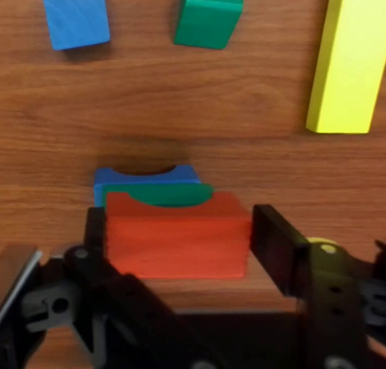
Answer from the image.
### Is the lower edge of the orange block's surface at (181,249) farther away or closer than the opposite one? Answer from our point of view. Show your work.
Normal (right, down, forward): [0.21, 0.27, -0.94]
Result: farther away

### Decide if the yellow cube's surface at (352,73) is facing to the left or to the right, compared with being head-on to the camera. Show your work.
Normal (right, down, forward): [0.13, 0.39, -0.91]
Result: to the right

